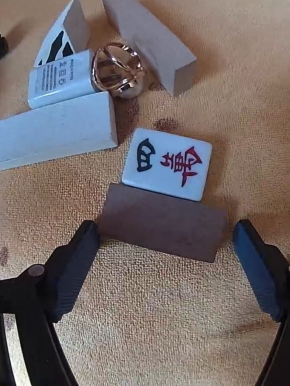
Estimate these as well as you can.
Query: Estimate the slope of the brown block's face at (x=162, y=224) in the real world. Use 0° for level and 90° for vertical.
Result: 3 degrees
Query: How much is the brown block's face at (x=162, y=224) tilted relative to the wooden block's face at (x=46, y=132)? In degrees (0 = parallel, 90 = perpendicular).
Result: 2 degrees
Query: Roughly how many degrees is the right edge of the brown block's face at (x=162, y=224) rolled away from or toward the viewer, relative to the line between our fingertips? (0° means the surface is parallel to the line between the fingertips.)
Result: 1 degree toward
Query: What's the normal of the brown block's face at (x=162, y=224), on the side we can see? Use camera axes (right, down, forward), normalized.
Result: x=-0.12, y=-0.03, z=-0.99
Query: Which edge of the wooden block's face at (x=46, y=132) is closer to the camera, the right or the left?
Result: right
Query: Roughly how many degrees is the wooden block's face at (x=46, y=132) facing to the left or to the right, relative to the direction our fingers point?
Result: 1 degree left
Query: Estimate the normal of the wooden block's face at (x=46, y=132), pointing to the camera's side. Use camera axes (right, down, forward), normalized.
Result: x=-0.11, y=-0.06, z=-0.99
